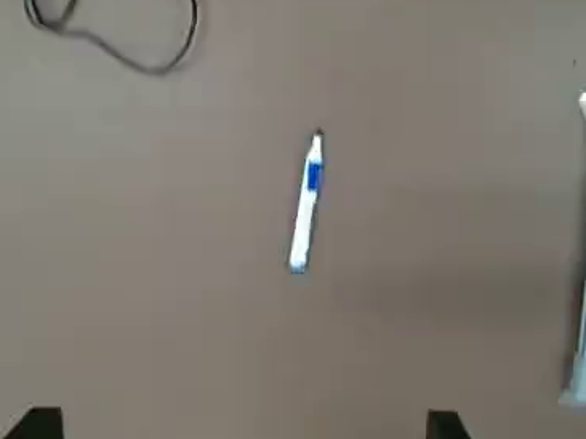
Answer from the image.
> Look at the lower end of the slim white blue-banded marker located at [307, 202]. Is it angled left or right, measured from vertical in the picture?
Left
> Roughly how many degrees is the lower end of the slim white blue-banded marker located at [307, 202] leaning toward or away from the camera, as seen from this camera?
5° away
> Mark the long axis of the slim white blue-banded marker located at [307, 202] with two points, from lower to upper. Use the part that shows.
[296, 273] and [319, 130]
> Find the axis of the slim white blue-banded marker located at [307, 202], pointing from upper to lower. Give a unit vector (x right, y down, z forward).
[-0.16, 0.98, 0.12]
